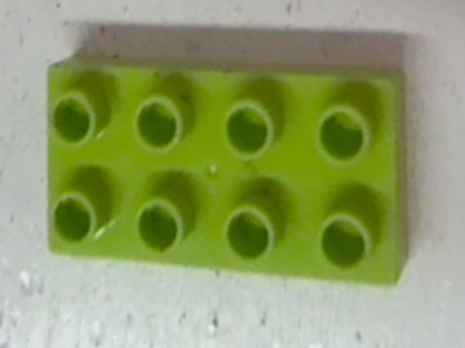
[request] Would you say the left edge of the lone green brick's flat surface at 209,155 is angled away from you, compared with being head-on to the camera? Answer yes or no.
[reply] Yes
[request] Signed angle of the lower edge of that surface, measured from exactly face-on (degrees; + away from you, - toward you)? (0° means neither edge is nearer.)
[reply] 14
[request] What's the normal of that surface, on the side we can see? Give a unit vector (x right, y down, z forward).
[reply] [-0.33, 0.25, -0.91]
